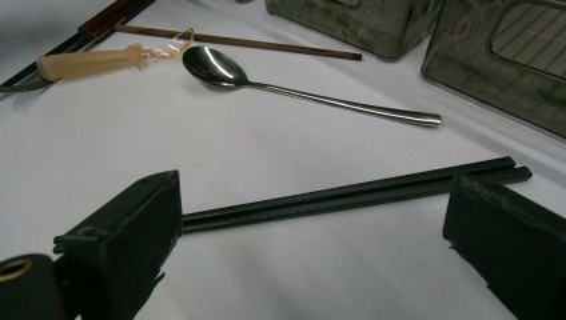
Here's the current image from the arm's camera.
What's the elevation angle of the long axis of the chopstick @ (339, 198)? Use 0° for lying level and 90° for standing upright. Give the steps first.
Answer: Ends: right (529, 164); left (182, 225)
Axis, left to right (right, down, forward): (0.98, -0.17, 0.00)
Up: (-0.10, -0.62, -0.78)
Result: 1 deg
